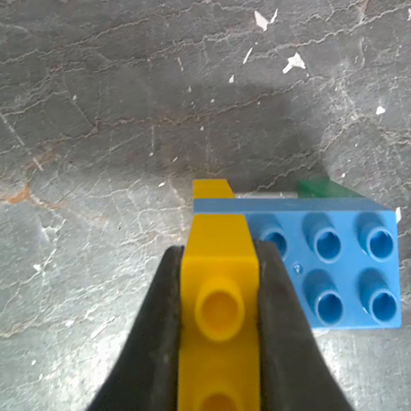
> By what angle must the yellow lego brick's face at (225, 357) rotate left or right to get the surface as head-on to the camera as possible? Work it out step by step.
Normal (right, down, forward): x=0.05, y=0.12, z=-0.99
Result: Turn it left by 6°.
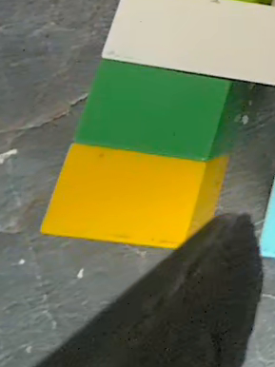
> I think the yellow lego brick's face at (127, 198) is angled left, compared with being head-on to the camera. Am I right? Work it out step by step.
Normal (right, down, forward): x=-0.28, y=0.10, z=-0.95
Result: Yep.
